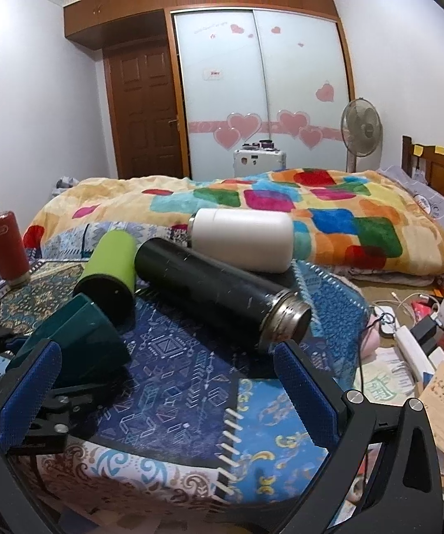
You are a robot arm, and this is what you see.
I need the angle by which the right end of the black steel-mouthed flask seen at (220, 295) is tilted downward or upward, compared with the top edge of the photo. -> down by 29 degrees
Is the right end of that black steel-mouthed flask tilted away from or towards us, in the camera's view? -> towards
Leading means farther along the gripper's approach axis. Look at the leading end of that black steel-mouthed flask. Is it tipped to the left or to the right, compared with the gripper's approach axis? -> left
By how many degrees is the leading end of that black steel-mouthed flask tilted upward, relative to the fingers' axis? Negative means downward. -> 11
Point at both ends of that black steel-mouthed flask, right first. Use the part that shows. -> (301, 340) and (138, 250)
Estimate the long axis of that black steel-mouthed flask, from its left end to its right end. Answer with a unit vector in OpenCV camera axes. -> [0.74, 0.34, -0.58]
